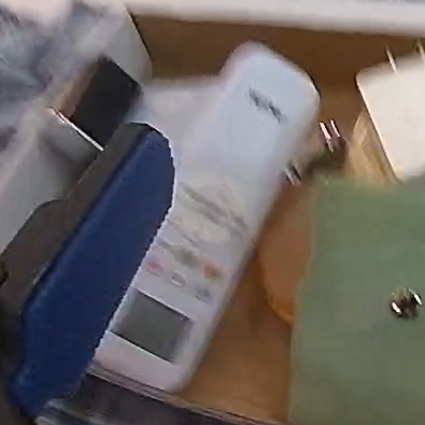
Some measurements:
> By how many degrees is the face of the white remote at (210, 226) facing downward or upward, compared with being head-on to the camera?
up by 4 degrees
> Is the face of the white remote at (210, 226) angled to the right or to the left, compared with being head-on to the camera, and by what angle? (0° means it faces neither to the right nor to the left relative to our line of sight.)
right by 12 degrees
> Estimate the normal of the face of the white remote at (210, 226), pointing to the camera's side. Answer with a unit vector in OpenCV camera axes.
x=0.21, y=-0.09, z=-0.97
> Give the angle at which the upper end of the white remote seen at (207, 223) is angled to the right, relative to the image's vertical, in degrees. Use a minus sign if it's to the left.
23
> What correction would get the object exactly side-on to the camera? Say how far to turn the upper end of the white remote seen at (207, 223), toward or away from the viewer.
turn it toward the viewer by 10 degrees
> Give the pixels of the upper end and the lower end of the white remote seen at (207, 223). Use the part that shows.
(281, 56) and (140, 390)
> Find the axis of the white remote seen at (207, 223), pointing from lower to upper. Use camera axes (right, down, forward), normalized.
x=0.40, y=-0.90, z=0.18
